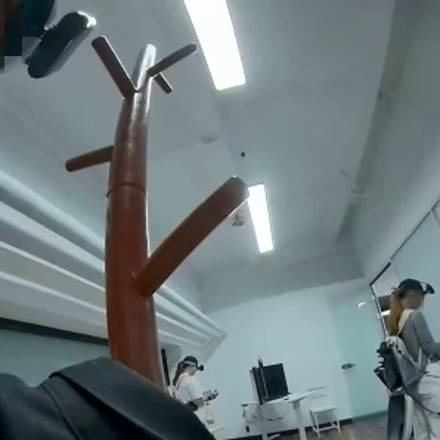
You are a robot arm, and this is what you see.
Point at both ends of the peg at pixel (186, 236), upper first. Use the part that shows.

(243, 183) and (136, 292)

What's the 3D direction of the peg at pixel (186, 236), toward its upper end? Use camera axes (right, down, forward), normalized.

[0.71, -0.67, 0.21]

